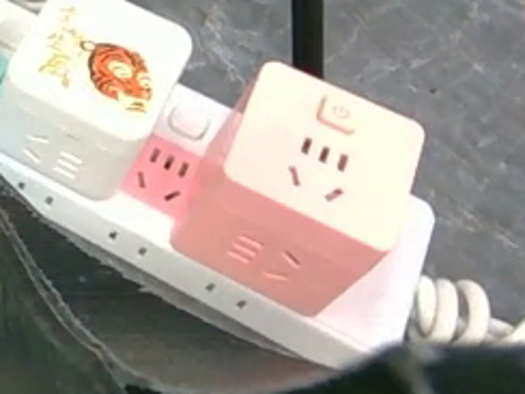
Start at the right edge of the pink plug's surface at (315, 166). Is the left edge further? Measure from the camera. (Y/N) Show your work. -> Normal (right, down, forward): (0.36, -0.46, -0.81)
Result: N
